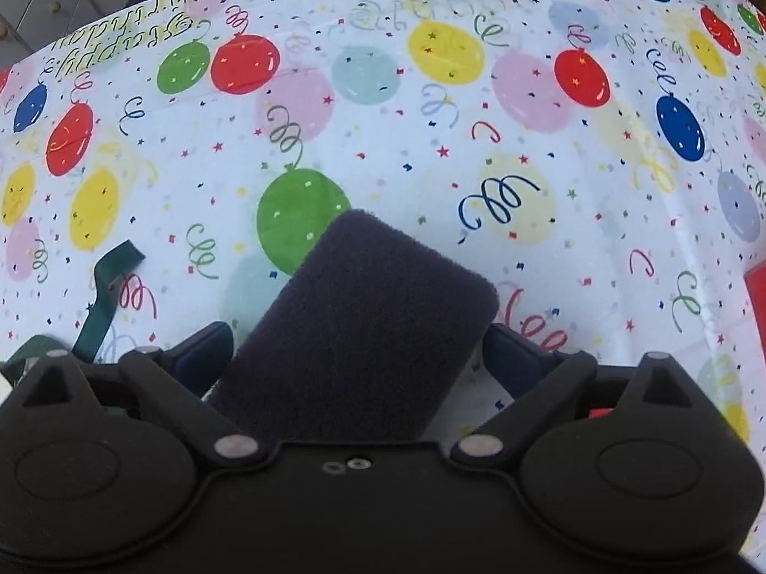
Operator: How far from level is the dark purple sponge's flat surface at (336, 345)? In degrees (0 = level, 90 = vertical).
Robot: 5°
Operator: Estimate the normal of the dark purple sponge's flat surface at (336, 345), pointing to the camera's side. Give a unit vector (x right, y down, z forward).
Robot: (0.07, -0.21, -0.97)
